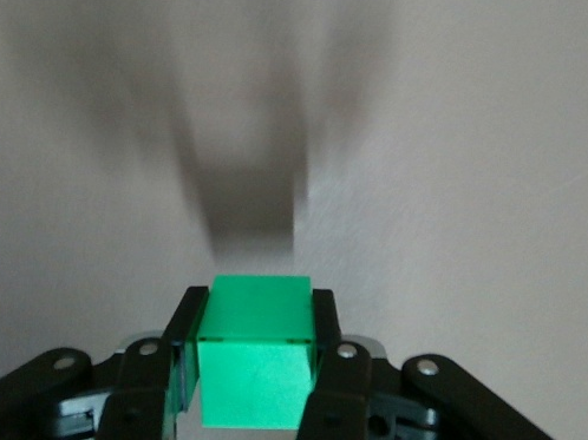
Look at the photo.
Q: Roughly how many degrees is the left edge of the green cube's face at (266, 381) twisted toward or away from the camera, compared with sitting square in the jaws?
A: 0°.
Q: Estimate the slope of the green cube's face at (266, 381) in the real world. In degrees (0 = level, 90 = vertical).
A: 6°.
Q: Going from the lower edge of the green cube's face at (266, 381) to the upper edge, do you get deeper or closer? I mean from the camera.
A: Closer.
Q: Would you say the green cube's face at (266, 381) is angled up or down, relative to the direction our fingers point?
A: Down.
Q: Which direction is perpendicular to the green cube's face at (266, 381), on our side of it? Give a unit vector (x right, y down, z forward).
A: x=0.00, y=0.36, z=-0.93
